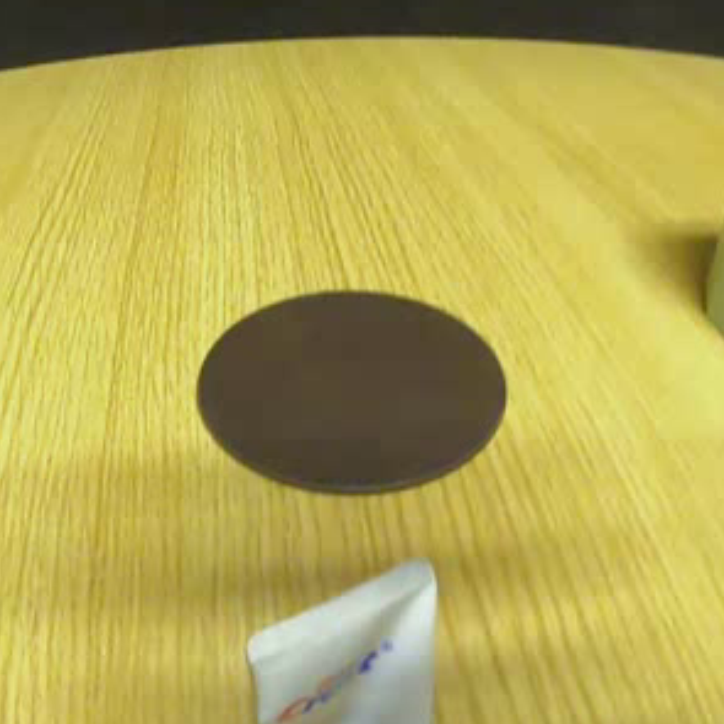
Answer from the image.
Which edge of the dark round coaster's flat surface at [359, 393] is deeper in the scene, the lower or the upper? The upper edge.
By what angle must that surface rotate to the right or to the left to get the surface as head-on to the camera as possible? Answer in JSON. {"turn": "left", "degrees": 1}
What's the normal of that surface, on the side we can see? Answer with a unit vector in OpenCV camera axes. [0.01, -0.74, -0.67]
